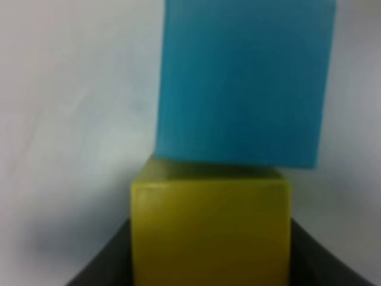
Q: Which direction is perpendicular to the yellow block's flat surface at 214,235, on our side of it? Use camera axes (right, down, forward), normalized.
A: [0.02, 0.13, -0.99]
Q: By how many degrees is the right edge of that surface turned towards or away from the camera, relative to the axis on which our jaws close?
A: Towards the camera by 1°.
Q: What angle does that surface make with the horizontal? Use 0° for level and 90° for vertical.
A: 4°.
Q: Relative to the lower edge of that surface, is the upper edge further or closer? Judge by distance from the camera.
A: Closer.
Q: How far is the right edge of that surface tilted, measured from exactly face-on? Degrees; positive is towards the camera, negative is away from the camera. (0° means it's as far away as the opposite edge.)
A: -5
